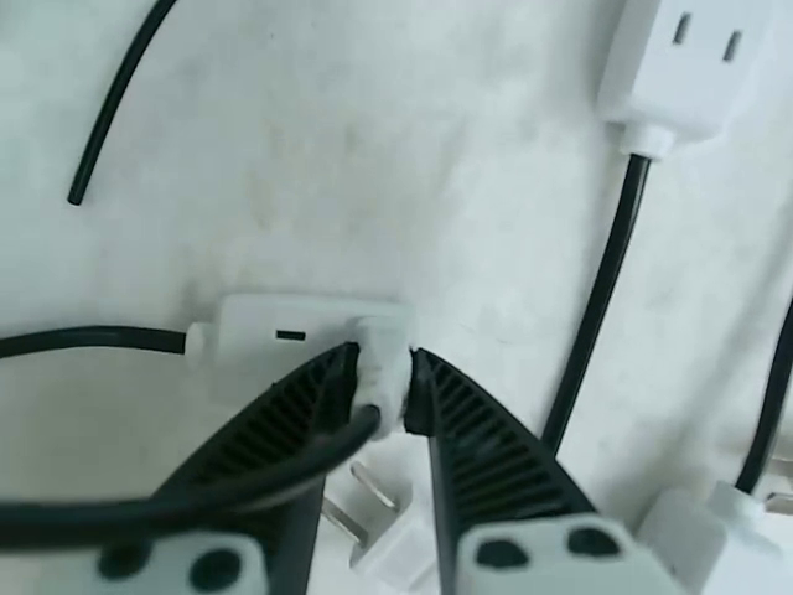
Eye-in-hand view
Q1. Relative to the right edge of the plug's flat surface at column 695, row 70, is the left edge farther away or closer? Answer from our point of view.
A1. Closer

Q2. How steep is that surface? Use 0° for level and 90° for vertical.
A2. 4 deg

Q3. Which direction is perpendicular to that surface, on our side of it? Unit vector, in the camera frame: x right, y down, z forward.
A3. [0.08, 0.20, -0.98]

